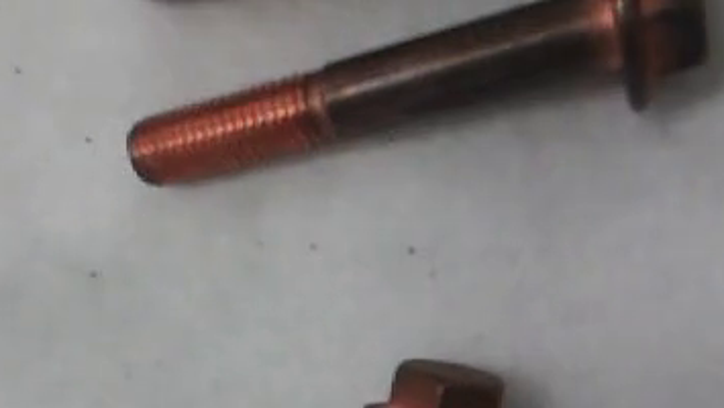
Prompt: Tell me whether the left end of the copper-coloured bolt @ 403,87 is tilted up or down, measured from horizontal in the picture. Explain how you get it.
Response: Ends: left 129,152; right 704,15
Result: down

